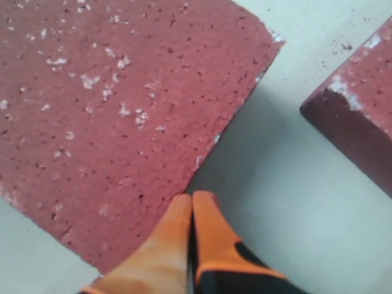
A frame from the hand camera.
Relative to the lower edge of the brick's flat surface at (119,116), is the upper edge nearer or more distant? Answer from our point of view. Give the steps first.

Normal (right, down, forward): [-0.03, -0.09, -1.00]
Result: more distant

